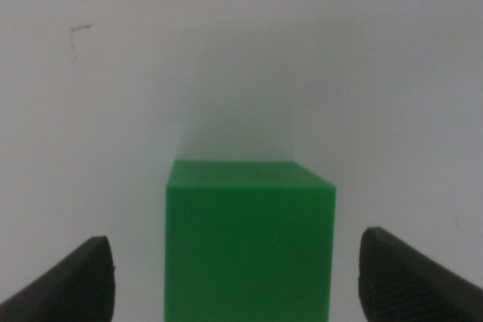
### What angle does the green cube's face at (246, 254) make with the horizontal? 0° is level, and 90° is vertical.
8 degrees

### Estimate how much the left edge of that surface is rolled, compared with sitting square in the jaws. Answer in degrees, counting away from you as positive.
-6

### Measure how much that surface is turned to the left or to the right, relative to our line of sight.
to the right by 9 degrees

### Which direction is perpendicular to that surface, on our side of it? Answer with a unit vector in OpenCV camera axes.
(0.14, 0.06, -0.99)

